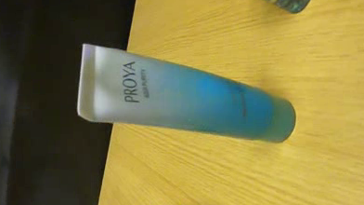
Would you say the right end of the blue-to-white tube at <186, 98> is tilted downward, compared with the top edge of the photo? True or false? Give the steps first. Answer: Ends: right <294, 124>; left <76, 80>
Result: True
